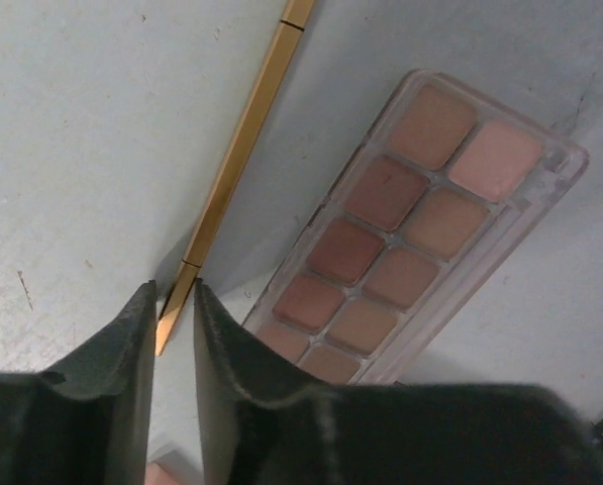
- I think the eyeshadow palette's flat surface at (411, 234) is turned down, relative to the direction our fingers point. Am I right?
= No.
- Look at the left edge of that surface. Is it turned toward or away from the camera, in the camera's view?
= Toward.
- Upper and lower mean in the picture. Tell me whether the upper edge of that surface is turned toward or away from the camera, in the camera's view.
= Toward.
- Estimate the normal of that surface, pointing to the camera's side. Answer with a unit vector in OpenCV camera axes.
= x=0.20, y=0.42, z=-0.89
